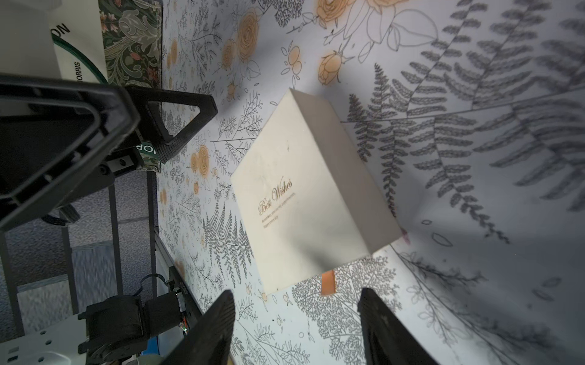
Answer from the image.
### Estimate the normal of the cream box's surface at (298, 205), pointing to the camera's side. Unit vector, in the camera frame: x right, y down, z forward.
x=-0.73, y=0.06, z=-0.68

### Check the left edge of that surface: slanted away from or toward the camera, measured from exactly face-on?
away from the camera

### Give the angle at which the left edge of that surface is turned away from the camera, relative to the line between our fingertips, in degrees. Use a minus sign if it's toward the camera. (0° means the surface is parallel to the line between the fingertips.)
46

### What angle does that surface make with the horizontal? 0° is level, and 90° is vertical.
1 degree

